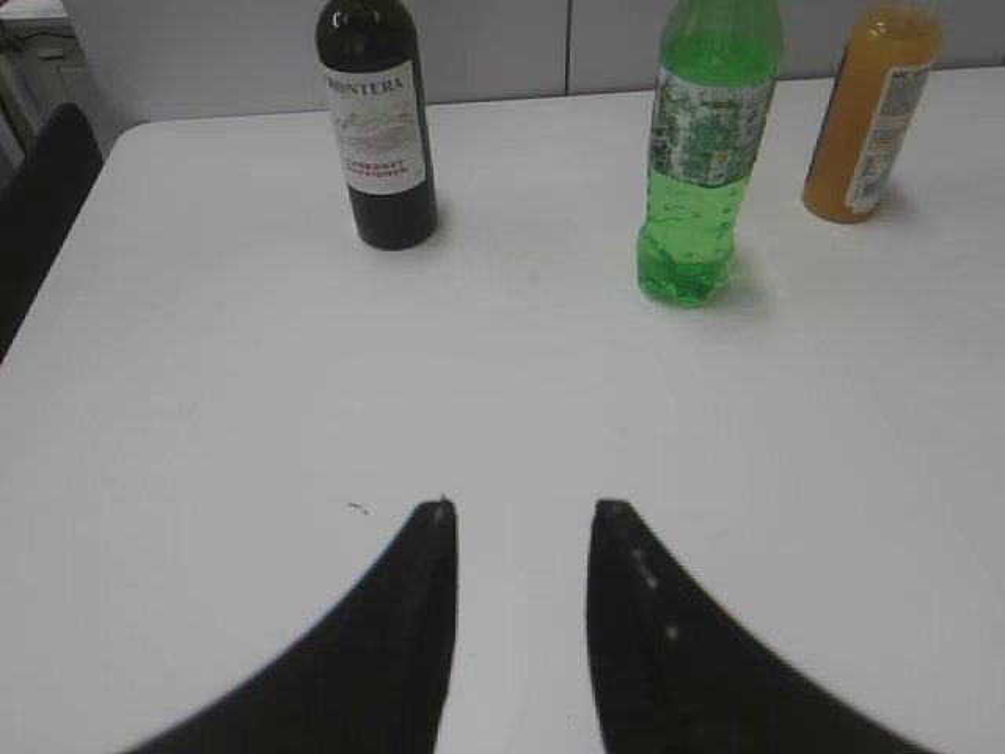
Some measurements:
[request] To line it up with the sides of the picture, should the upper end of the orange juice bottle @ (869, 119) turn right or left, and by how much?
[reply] turn it 19° left
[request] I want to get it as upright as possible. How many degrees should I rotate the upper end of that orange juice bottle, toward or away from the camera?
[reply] turn it 3° away from the camera
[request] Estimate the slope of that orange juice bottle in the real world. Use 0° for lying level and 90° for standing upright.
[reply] 86°
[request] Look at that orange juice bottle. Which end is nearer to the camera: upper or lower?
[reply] upper
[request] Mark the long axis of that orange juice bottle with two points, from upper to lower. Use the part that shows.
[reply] (908, 5) and (833, 222)
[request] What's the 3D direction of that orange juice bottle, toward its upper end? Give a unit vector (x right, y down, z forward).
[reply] x=-0.05, y=-0.64, z=-0.77
